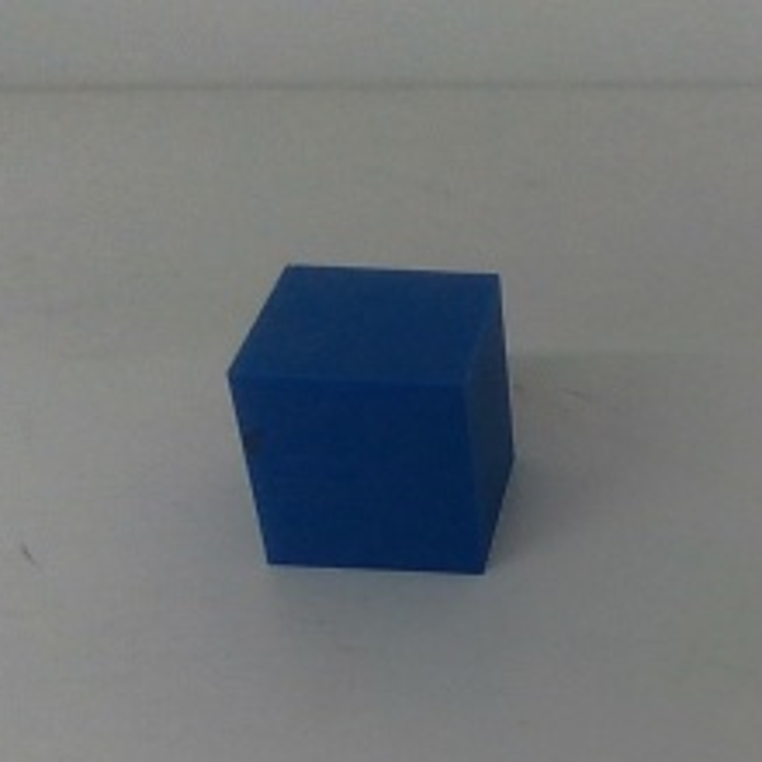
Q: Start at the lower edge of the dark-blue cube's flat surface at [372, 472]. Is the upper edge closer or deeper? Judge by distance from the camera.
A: Closer
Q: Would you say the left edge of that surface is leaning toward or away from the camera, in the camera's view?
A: Away from the camera
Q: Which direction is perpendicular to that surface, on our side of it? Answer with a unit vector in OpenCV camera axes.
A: x=-0.16, y=0.56, z=-0.81
